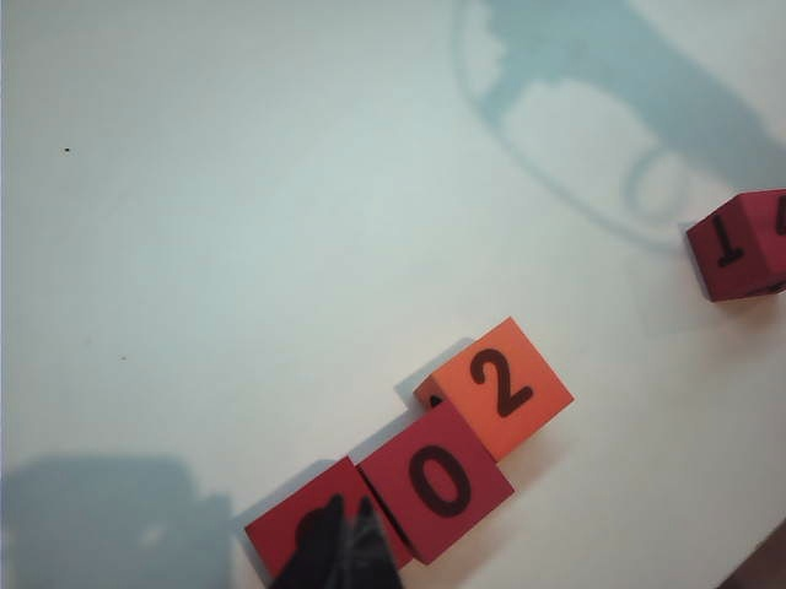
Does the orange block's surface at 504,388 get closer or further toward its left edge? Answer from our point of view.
closer

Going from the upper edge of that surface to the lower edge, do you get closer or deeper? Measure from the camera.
closer

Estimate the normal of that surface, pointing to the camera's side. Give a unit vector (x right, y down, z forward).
x=0.13, y=-0.34, z=-0.93

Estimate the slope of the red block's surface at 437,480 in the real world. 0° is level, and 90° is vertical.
0°

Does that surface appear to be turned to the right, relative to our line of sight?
yes

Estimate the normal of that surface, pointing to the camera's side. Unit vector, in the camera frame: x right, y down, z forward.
x=0.12, y=-0.33, z=-0.94

